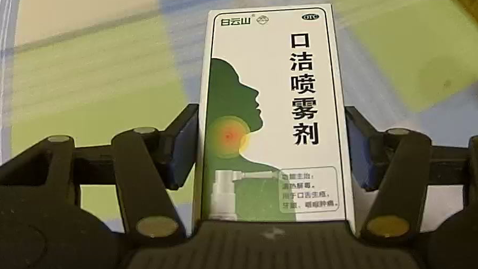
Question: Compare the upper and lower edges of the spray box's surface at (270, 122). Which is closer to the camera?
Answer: lower

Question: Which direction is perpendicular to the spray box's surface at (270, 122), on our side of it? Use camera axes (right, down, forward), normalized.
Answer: [-0.14, -0.36, -0.92]

